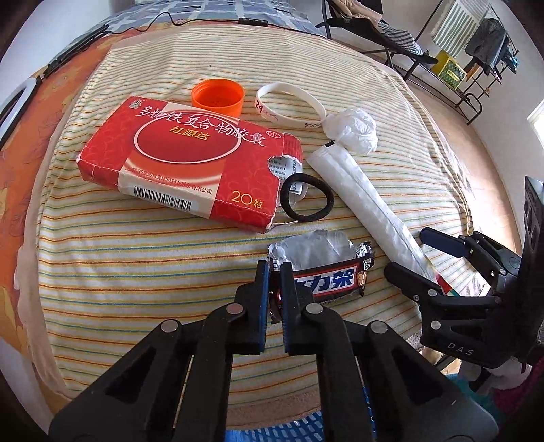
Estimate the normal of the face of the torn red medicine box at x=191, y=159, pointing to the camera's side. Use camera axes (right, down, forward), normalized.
[0.37, -0.39, -0.84]
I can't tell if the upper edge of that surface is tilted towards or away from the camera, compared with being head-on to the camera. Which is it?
away from the camera
